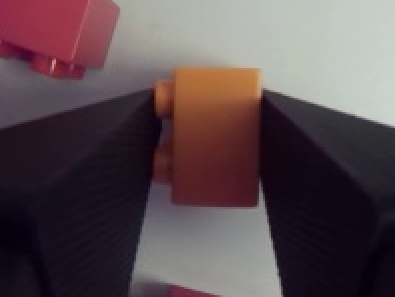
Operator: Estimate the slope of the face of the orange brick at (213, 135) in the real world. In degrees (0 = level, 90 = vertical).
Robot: 6 deg.
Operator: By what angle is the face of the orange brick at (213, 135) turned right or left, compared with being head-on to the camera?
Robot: 0 deg.
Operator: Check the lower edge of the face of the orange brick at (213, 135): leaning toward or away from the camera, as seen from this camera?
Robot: Away from the camera.
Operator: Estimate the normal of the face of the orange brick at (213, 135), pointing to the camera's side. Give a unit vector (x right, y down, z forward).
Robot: [-0.03, 0.24, -0.97]
